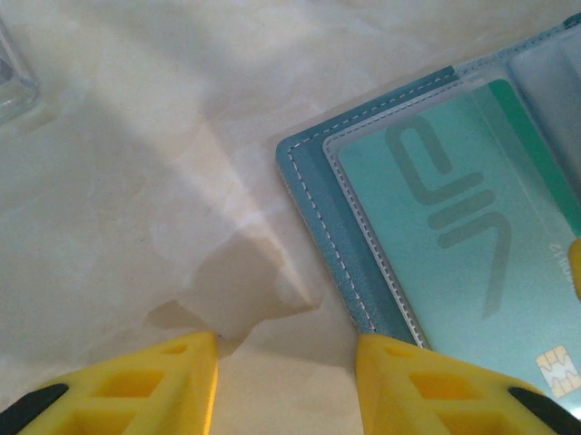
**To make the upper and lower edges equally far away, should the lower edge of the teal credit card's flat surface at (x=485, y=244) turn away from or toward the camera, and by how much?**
turn it away from the camera by 7 degrees

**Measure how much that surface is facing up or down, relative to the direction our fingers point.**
up by 36 degrees

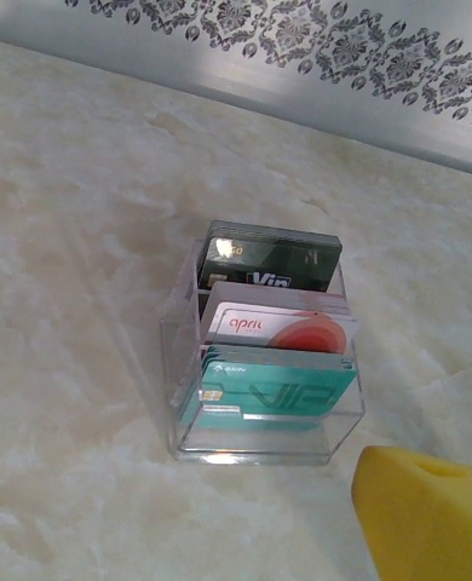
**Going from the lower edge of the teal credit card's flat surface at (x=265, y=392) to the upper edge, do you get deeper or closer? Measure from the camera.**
closer

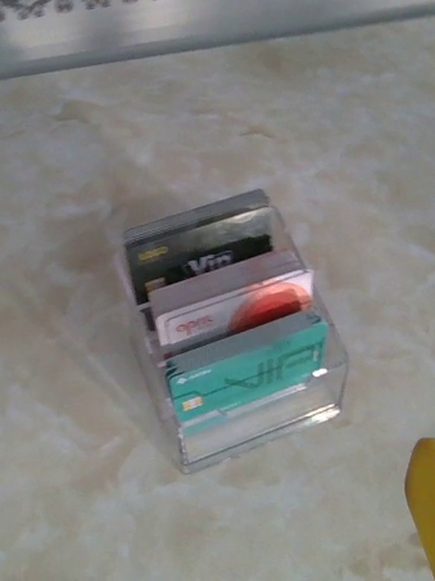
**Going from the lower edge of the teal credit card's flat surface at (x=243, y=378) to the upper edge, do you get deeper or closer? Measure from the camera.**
closer

